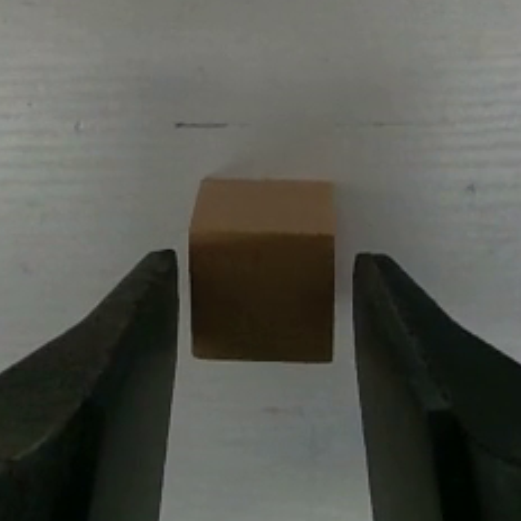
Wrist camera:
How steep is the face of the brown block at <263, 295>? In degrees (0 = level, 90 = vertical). 2 deg
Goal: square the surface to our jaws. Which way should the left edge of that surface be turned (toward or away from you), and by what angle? turn it 2 deg toward me
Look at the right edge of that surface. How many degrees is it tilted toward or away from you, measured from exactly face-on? 4 deg toward
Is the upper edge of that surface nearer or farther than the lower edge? nearer
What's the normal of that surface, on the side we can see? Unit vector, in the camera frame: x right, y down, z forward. [-0.06, 0.45, -0.89]
